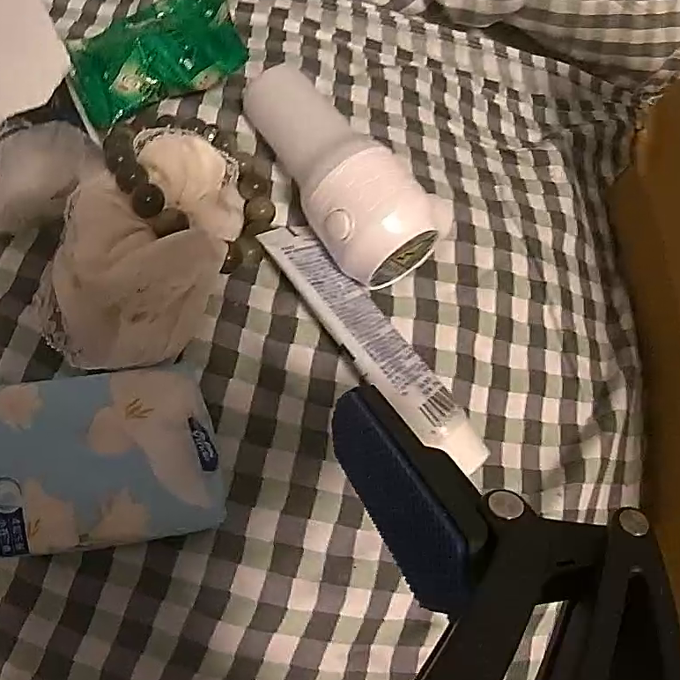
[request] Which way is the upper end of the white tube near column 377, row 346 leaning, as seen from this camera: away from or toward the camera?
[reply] Away.
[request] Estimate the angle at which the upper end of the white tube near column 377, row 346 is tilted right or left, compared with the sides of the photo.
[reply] 40 deg left.
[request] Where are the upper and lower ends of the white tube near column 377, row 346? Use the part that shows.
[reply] column 271, row 225 and column 475, row 470
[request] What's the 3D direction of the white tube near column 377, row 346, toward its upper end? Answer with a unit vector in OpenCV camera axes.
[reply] (-0.63, -0.74, 0.24)
